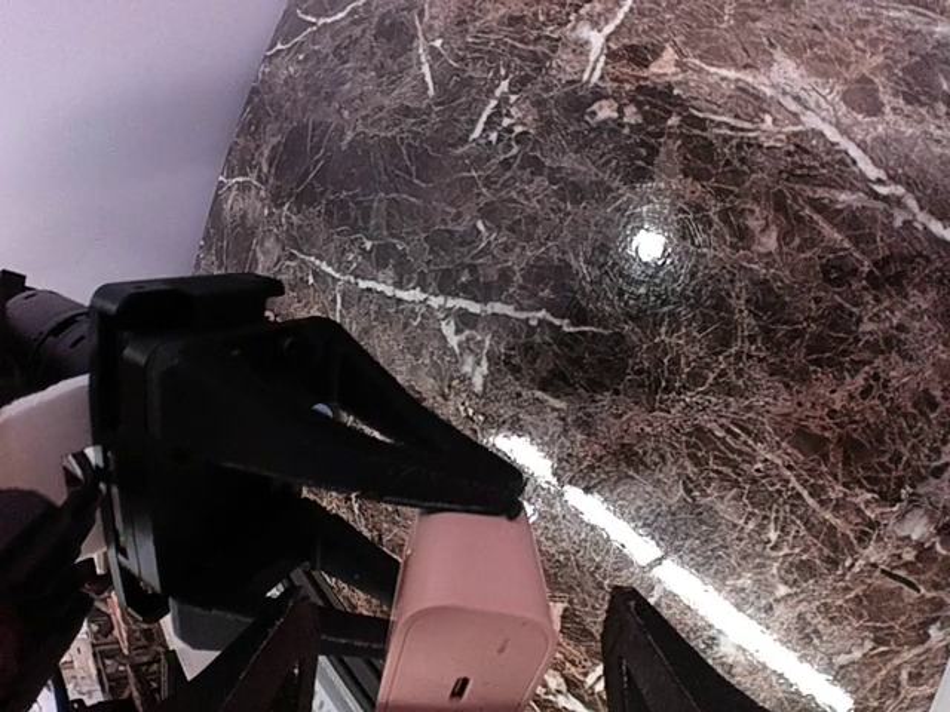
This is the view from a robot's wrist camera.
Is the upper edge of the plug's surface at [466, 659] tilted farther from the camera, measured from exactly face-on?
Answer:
Nope
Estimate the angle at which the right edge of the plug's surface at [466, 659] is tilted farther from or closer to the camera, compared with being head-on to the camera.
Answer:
2 degrees farther from the camera
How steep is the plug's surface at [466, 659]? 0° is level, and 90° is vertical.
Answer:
47 degrees
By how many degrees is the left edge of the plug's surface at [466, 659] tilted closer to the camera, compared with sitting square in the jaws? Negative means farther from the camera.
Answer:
1
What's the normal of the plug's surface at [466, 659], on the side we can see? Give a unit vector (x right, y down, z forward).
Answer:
(0.03, 0.24, -0.97)
